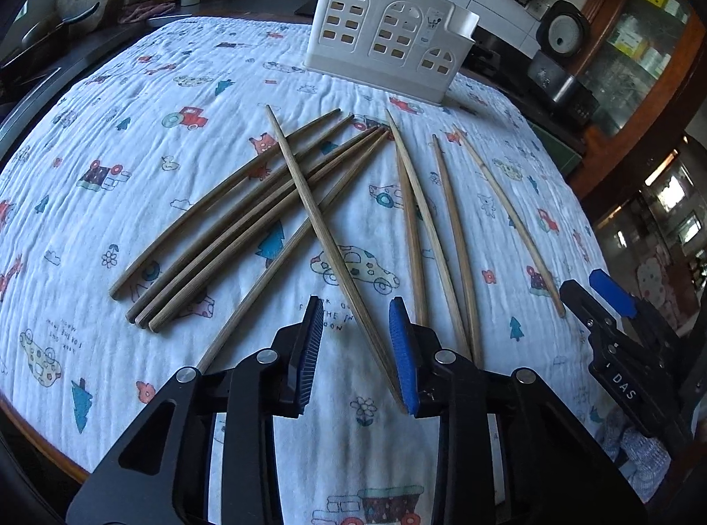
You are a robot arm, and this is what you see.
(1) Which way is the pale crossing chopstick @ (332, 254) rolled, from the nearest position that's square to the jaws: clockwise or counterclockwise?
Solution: counterclockwise
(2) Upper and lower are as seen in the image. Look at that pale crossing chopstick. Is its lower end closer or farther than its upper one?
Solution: closer
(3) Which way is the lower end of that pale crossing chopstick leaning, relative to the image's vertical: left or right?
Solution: right
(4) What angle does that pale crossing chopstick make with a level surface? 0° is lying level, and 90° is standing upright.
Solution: 5 deg
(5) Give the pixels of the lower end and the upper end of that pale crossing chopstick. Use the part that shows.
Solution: (404, 400) and (267, 104)
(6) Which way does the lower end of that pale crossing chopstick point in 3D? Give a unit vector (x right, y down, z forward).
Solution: (0.42, 0.87, -0.24)
